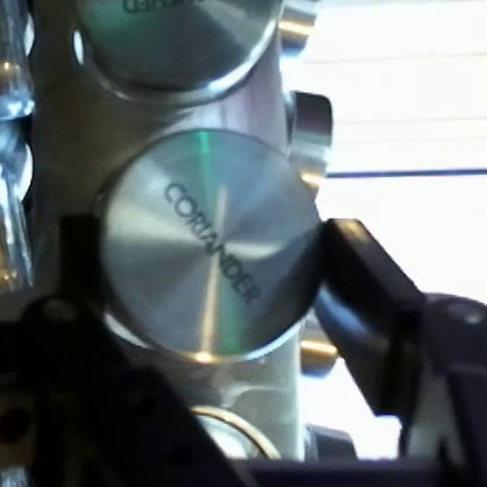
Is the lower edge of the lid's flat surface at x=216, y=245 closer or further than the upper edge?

closer

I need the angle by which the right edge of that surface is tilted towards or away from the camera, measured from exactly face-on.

away from the camera by 10°

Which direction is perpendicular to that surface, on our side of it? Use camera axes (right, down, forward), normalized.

x=0.20, y=-0.17, z=-0.97

